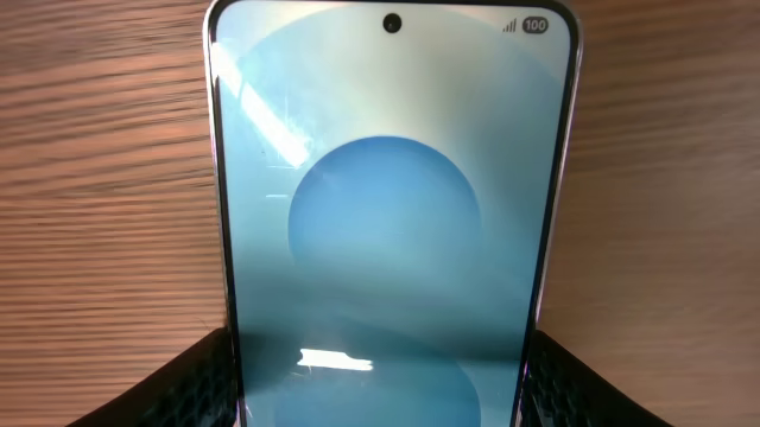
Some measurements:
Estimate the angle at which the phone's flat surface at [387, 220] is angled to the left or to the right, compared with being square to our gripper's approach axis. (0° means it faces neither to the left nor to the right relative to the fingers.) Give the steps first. Normal (right, down, forward): [-0.01, 0.27, -0.96]
Fingers: [0.01, -0.44, 0.90]
Result: 0 degrees
